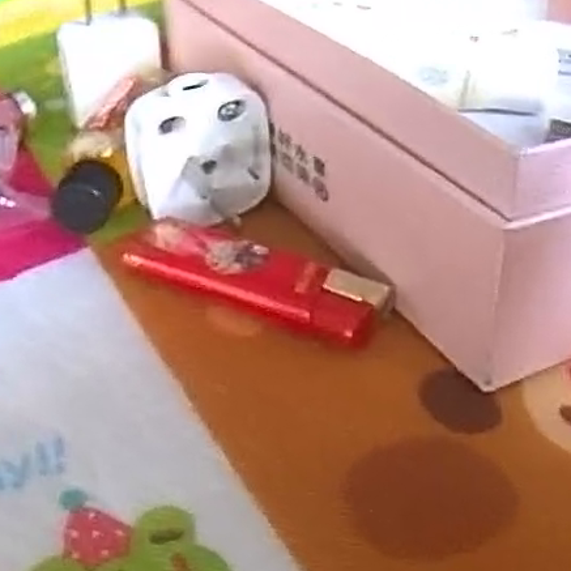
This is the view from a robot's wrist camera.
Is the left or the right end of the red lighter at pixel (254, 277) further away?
The left end.
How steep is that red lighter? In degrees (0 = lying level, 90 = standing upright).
0°.
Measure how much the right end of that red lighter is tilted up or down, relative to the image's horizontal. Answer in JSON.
{"direction": "down", "degrees": 19}
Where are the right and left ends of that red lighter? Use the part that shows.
(381, 322) and (127, 236)
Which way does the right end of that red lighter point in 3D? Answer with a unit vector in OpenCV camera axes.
[0.83, 0.30, -0.48]
